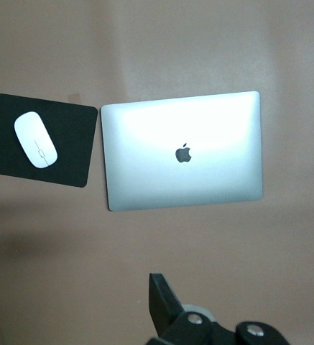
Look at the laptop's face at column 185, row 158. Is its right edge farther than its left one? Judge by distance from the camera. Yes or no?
Yes.
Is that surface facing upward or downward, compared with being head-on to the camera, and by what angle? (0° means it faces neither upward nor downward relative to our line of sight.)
Downward by 2°.
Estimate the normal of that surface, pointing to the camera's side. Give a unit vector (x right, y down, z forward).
[0.20, 0.09, -0.98]
